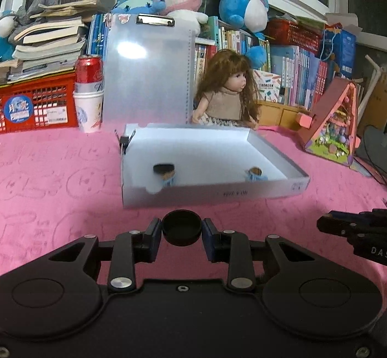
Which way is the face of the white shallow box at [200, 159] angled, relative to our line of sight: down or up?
up
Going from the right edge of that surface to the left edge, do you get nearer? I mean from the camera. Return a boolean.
true
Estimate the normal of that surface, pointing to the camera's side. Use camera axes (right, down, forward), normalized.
x=0.16, y=-0.82, z=-0.56
